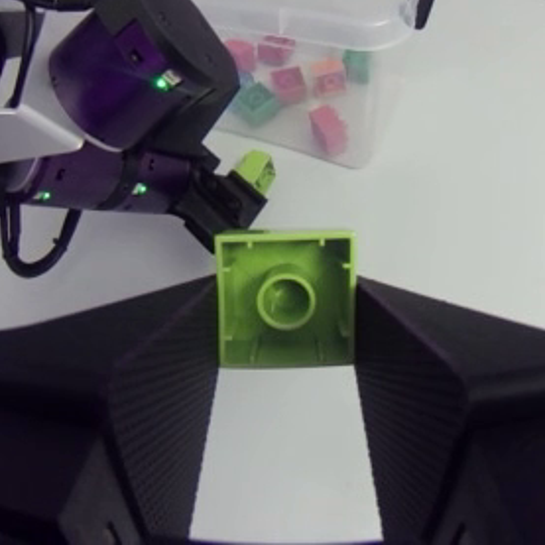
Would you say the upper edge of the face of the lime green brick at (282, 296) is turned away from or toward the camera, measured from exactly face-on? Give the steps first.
Normal (right, down, forward): (-0.02, 0.11, -0.99)
Result: Toward
